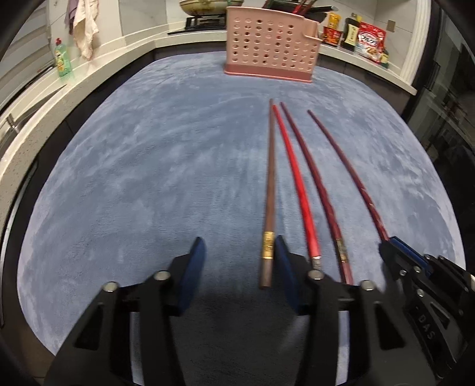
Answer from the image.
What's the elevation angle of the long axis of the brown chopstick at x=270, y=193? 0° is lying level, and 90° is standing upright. 0 degrees
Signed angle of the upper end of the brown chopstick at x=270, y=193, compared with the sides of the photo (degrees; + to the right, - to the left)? 2
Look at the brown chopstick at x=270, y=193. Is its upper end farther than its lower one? yes
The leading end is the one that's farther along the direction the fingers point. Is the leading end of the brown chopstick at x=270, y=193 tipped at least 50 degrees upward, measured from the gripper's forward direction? no
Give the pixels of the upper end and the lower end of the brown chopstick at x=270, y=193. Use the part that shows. x=271, y=99 and x=264, y=288
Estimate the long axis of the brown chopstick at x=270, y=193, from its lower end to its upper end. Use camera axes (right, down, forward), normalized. x=0.13, y=-0.82, z=0.55
